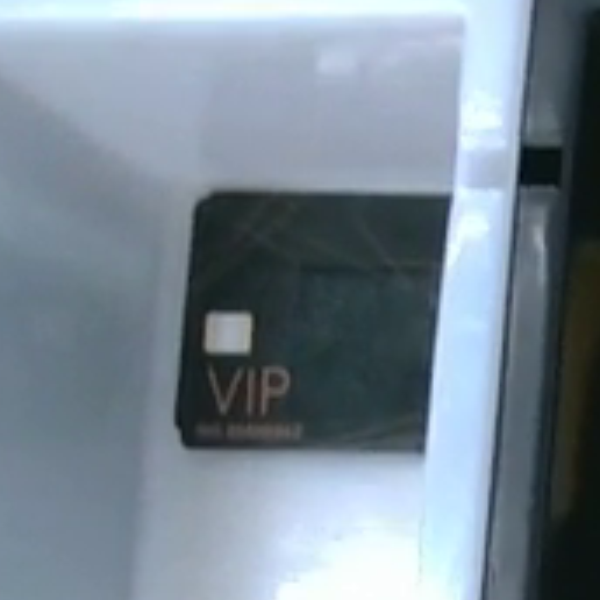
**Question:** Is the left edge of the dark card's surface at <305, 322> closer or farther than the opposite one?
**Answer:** Farther.

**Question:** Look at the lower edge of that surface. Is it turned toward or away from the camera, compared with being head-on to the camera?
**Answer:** Toward.

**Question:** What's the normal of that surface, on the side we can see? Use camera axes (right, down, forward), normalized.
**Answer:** [-0.47, -0.20, -0.86]

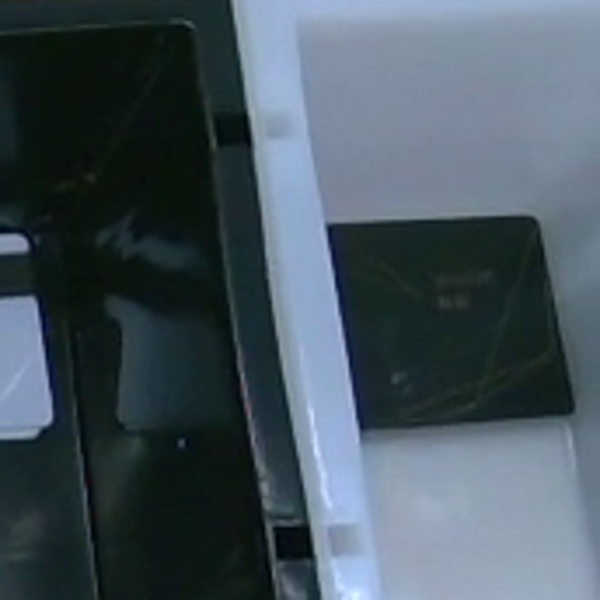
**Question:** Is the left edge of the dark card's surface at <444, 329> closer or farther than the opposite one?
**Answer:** Closer.

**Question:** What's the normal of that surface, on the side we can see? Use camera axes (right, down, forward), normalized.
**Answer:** [0.43, -0.43, -0.79]

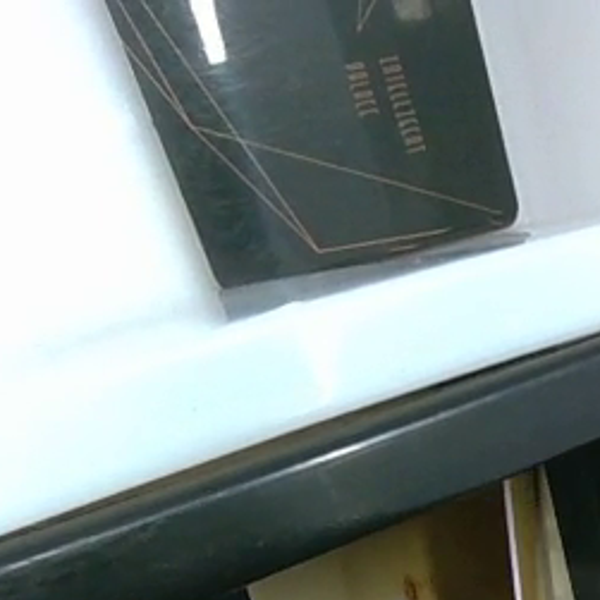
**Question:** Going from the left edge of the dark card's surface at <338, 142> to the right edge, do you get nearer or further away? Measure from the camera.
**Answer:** Further away.

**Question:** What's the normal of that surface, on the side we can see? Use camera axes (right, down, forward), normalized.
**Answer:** [0.25, -0.08, -0.96]

